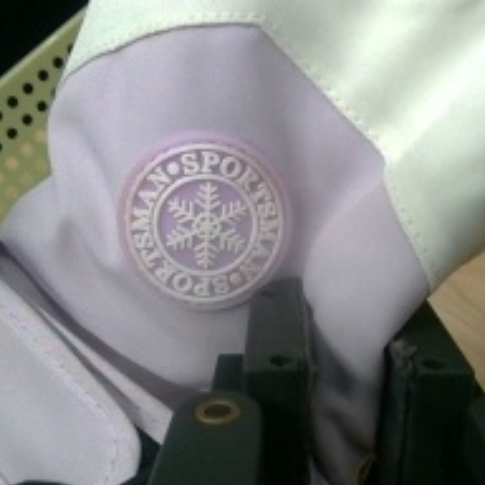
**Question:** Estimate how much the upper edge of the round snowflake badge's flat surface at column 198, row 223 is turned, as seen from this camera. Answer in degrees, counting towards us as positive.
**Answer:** 4

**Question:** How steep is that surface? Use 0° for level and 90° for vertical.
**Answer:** 49°

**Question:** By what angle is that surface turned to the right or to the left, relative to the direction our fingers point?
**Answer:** 0°

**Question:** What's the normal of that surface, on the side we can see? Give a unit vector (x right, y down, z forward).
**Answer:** (-0.07, 0.11, -0.99)

